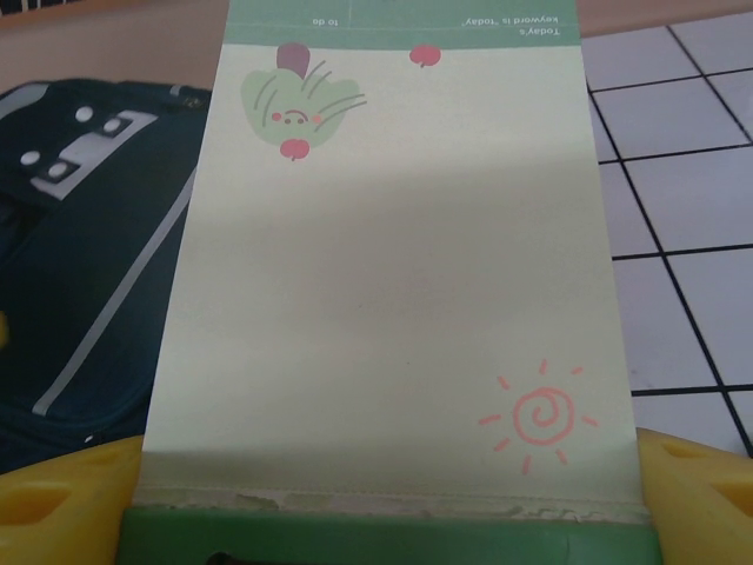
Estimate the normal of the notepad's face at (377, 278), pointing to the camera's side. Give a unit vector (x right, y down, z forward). x=-0.05, y=-0.39, z=-0.92
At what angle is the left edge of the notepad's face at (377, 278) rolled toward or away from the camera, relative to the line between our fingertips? 2° away
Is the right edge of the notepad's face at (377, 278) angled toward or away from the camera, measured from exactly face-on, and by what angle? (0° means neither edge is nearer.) 3° toward
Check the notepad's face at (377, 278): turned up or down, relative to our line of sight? up
